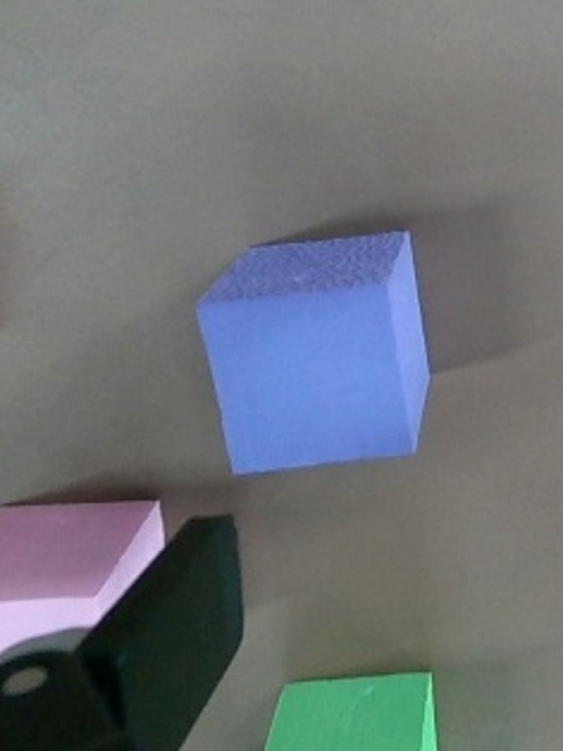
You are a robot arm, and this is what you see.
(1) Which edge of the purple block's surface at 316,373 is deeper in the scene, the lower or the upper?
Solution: The lower edge.
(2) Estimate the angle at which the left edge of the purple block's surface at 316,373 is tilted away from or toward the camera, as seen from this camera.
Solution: 11 degrees away from the camera.
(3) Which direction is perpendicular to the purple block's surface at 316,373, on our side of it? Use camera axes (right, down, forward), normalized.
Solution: x=-0.21, y=0.42, z=-0.88
